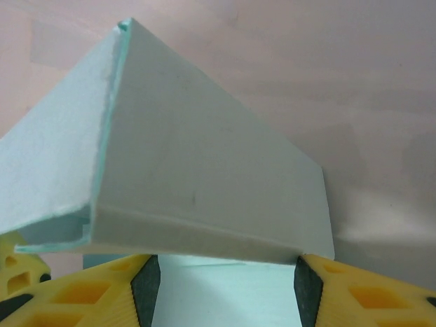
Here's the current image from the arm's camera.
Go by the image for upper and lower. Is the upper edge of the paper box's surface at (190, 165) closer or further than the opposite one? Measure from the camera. further
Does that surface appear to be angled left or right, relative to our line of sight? right
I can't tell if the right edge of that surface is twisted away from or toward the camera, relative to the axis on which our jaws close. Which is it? away from the camera
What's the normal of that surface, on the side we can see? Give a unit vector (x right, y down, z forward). [0.73, -0.19, -0.66]
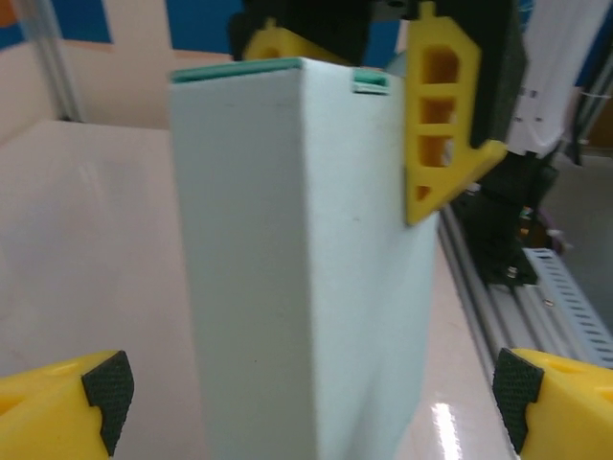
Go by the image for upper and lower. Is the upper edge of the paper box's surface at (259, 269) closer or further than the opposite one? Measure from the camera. closer
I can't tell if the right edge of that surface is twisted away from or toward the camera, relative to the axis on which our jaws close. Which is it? toward the camera
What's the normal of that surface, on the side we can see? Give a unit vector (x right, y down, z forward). [-0.40, 0.26, -0.88]
